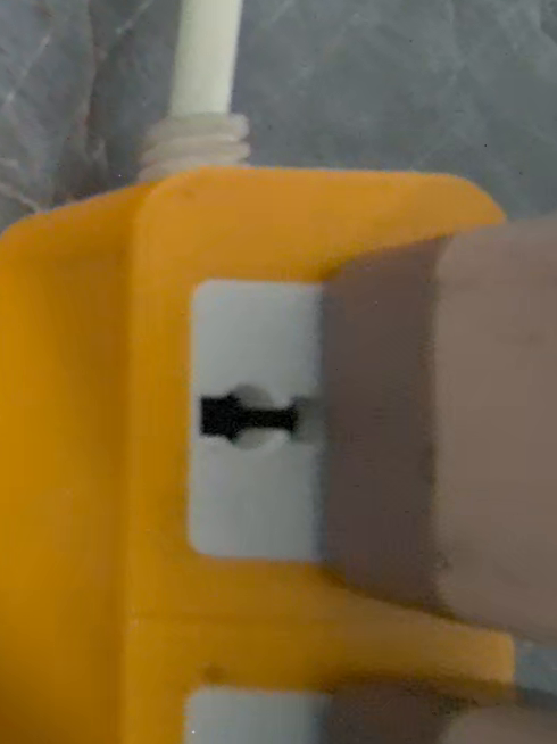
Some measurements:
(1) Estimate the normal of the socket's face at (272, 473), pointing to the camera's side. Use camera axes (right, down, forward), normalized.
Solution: x=0.69, y=-0.04, z=-0.72
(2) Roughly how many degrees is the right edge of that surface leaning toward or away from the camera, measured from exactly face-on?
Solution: Away by 43°.
